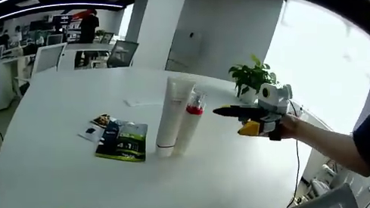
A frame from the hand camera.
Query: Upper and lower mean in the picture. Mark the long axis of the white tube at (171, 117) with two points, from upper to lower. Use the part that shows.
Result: (182, 78) and (161, 157)
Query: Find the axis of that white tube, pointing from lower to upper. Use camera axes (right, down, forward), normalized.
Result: (0.27, -0.90, -0.33)
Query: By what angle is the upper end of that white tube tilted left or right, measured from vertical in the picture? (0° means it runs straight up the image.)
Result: 15 degrees right.
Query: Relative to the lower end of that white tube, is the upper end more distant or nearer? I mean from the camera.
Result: Nearer.
